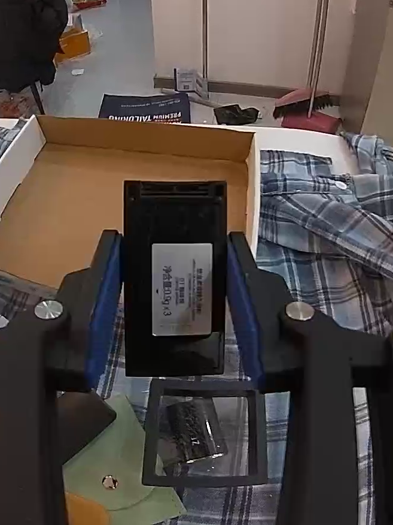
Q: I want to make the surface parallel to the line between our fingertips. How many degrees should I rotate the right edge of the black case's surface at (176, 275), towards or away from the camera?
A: 0 deg
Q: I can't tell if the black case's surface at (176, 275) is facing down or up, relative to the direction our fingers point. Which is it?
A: Up
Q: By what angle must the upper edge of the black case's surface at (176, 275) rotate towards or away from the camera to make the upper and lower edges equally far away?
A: Turn it away from the camera by 3 deg
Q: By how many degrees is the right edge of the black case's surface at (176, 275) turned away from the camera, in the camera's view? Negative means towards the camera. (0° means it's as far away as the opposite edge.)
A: 2
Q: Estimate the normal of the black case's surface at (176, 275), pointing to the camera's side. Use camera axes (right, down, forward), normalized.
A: (0.08, 0.02, -1.00)
